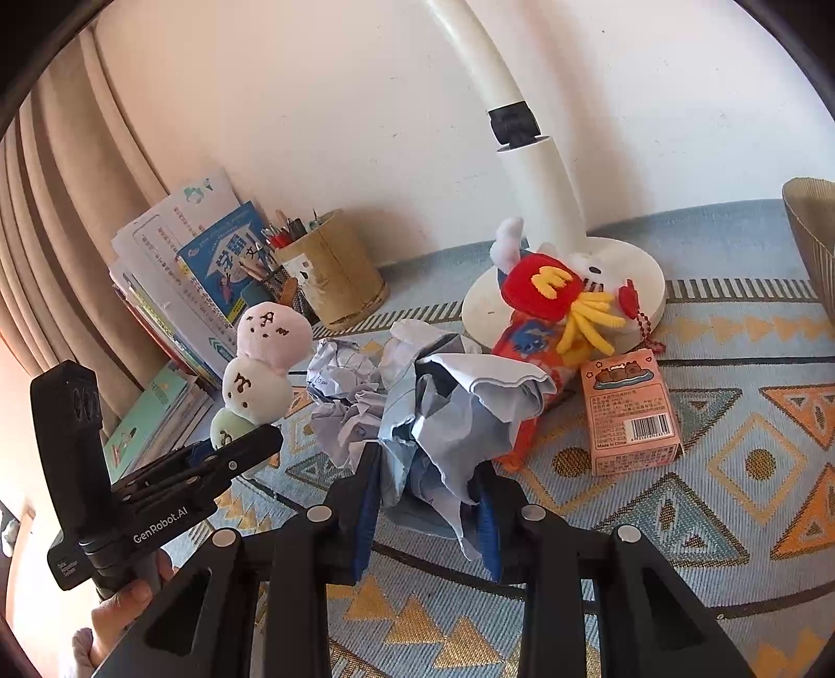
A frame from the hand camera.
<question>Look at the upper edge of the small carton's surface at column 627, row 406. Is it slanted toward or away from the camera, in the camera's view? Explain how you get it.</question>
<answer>Normal (right, down, forward): x=-0.46, y=-0.73, z=-0.51
Result: Away.</answer>
